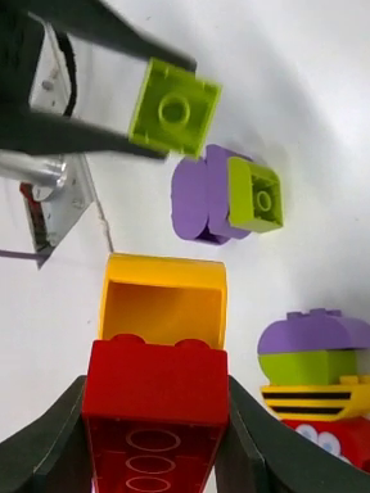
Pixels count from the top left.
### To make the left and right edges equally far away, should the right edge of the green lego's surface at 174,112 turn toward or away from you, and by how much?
turn it 8 degrees toward me

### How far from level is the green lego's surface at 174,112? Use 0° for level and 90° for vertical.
62 degrees

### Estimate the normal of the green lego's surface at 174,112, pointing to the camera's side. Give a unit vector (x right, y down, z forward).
x=0.17, y=0.27, z=-0.95

